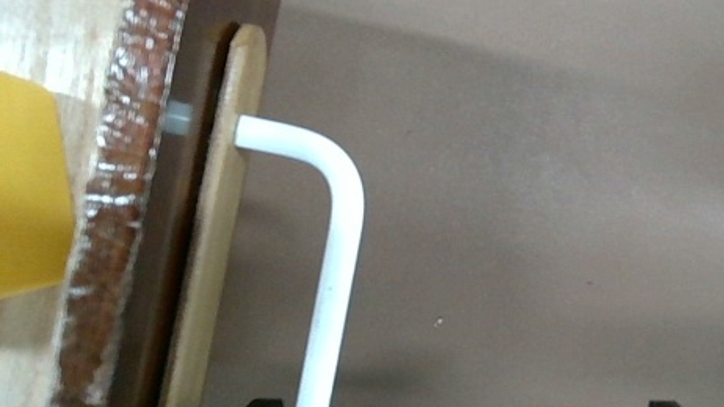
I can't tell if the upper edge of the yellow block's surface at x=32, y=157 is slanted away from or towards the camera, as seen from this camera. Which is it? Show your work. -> Normal (right, down, forward): (0.91, -0.14, -0.38)
Result: away from the camera
